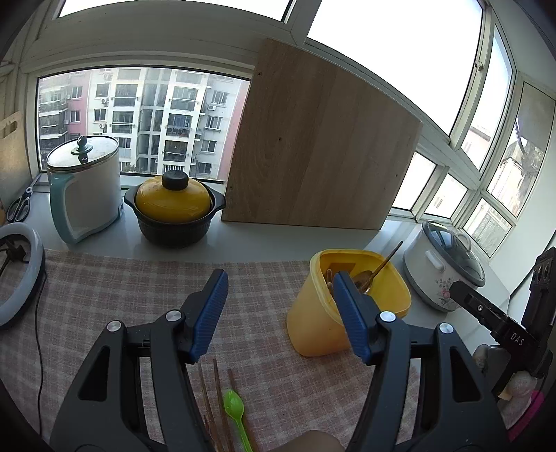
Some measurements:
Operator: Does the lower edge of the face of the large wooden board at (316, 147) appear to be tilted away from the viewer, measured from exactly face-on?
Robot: Yes
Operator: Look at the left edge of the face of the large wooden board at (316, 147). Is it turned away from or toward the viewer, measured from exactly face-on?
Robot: Toward the viewer
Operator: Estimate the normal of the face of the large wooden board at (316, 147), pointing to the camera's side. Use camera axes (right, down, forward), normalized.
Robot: (0.33, 0.54, -0.78)
